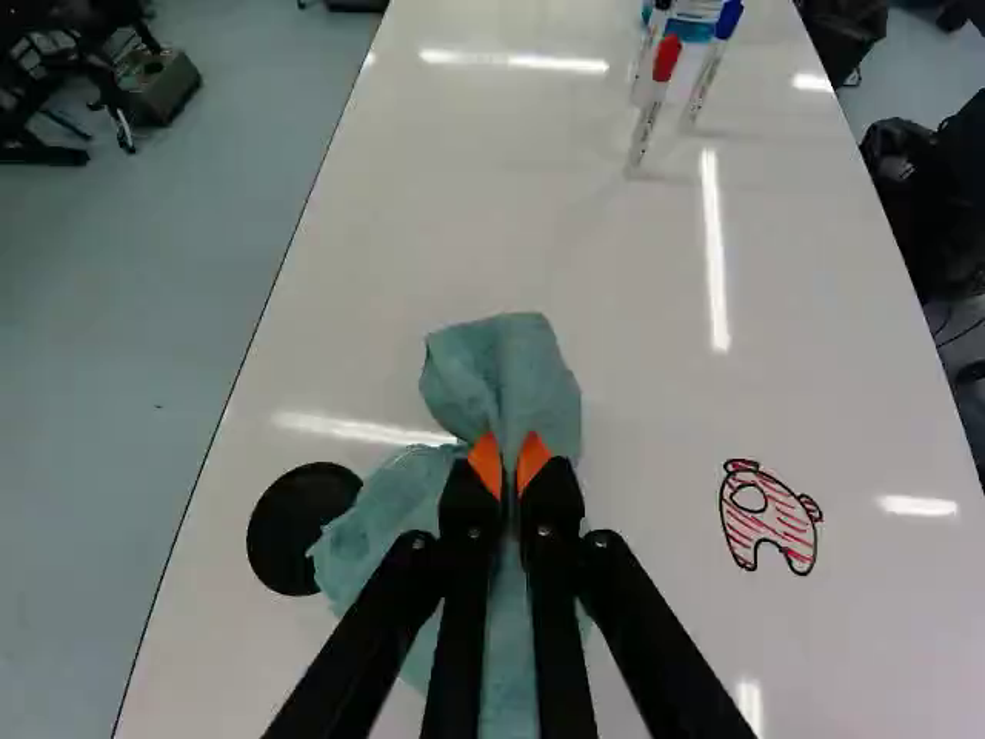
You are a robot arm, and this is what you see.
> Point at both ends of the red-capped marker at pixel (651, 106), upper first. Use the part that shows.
(675, 35) and (631, 167)
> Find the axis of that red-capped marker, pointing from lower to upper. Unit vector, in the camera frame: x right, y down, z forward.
(-0.02, -0.44, -0.90)
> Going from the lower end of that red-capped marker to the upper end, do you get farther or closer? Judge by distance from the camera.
Closer.
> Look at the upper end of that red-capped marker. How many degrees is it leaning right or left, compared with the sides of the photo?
Right by 18°.
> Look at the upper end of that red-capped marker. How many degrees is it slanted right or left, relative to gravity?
0°.
